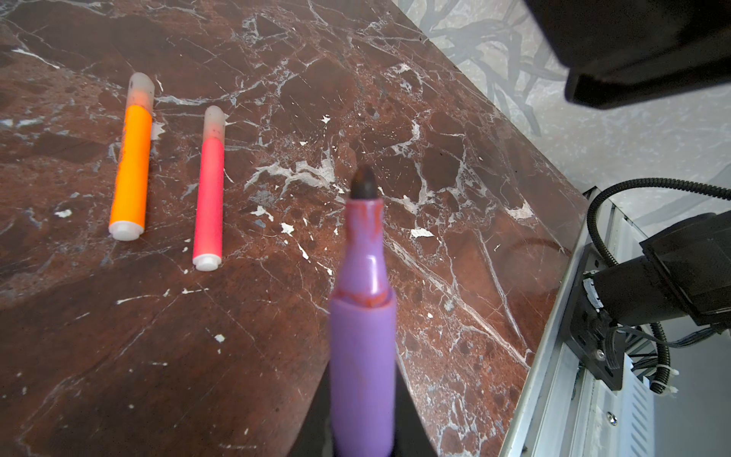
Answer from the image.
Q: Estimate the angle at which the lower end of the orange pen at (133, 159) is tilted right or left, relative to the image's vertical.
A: left by 6°
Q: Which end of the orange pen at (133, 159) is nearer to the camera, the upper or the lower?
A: the lower end
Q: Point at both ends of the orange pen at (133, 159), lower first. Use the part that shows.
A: (125, 240) and (142, 73)
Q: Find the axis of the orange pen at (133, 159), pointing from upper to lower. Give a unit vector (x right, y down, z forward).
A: [0.30, 0.86, -0.41]
